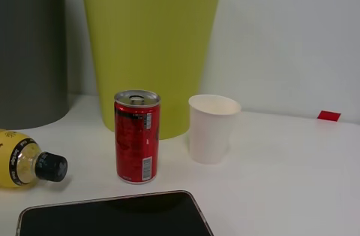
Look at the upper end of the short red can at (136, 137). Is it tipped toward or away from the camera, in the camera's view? toward
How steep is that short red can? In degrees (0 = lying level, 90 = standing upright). 88°
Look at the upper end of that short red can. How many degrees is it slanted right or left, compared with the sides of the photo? 1° left
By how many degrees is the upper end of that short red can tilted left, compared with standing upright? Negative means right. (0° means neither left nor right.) 2
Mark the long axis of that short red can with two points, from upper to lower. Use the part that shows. (135, 90) and (137, 183)
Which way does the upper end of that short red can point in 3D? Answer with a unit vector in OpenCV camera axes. (0.07, -0.92, -0.39)
